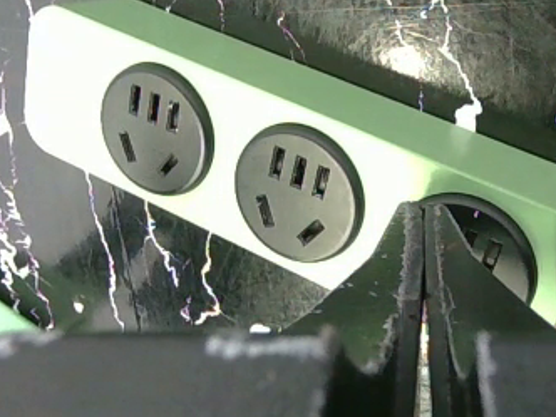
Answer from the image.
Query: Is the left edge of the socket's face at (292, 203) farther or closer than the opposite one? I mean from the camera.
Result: Farther
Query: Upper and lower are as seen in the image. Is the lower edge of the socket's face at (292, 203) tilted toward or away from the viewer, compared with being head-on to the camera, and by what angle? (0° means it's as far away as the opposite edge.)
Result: Away by 23 degrees
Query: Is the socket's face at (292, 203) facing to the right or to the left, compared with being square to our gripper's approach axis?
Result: Left
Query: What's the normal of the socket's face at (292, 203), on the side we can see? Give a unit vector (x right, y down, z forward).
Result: x=-0.55, y=0.33, z=-0.77
